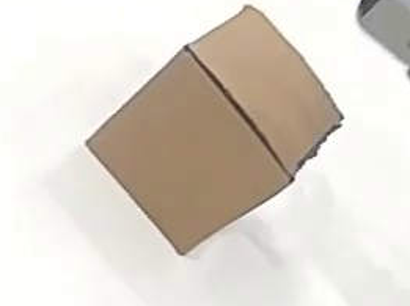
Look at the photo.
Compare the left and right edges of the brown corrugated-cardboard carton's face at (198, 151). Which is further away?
the left edge

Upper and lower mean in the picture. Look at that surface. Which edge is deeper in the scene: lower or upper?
the lower edge

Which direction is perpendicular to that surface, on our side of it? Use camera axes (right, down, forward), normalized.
[-0.31, 0.39, -0.87]

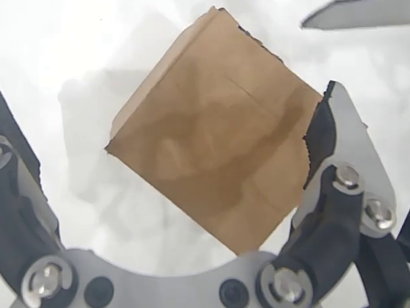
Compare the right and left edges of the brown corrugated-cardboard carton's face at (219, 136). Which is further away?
the right edge

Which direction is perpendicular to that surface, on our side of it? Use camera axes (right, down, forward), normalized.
[0.15, 0.24, -0.96]

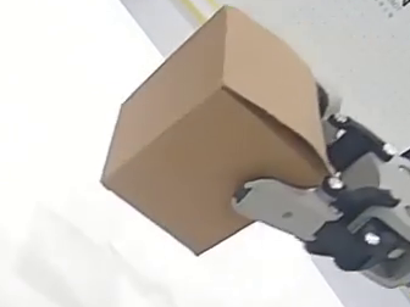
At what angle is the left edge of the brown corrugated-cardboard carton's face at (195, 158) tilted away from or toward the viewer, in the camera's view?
3 degrees away from the viewer

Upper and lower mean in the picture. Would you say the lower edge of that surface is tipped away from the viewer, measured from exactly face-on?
yes

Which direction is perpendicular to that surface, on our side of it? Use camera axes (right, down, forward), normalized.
[-0.04, 0.58, -0.81]

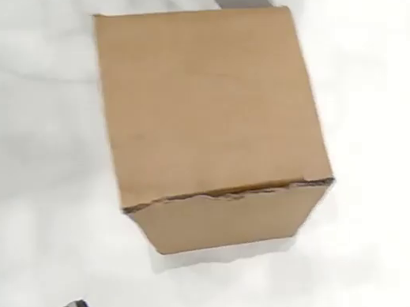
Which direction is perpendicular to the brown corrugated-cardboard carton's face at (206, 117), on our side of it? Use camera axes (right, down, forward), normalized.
[-0.05, -0.47, -0.88]

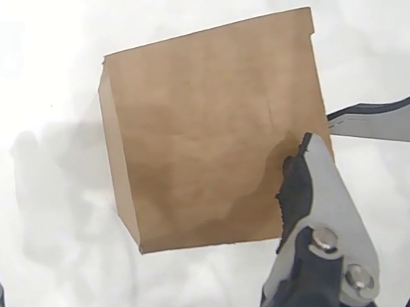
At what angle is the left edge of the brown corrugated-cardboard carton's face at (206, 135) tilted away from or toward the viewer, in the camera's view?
5 degrees toward the viewer

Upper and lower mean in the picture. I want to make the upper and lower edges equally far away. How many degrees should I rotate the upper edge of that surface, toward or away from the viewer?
turn it 1 degree away from the viewer

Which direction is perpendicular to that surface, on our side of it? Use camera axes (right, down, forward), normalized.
[0.08, 0.06, -0.99]

